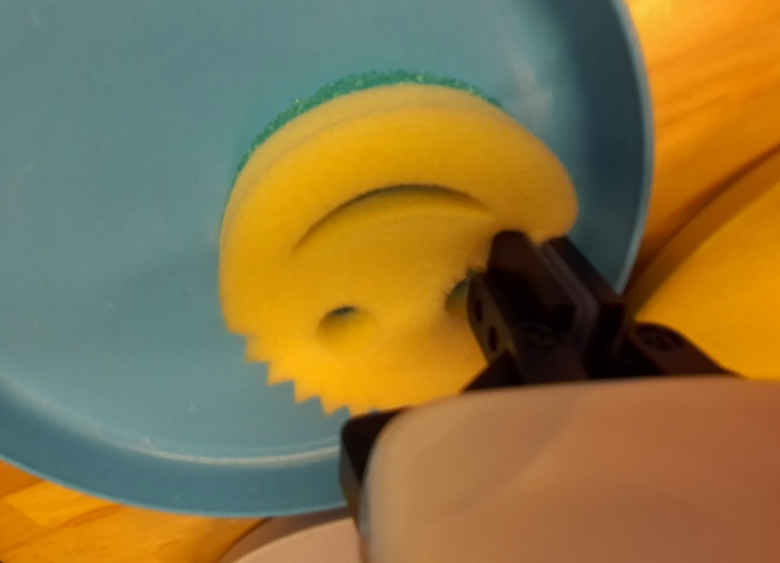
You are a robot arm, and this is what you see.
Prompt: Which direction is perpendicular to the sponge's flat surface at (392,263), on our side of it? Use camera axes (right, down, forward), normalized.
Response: x=0.14, y=0.60, z=-0.79

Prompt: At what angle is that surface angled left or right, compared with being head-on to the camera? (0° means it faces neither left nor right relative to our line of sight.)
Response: 10 deg right

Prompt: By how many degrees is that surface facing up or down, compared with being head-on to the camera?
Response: 35 deg down

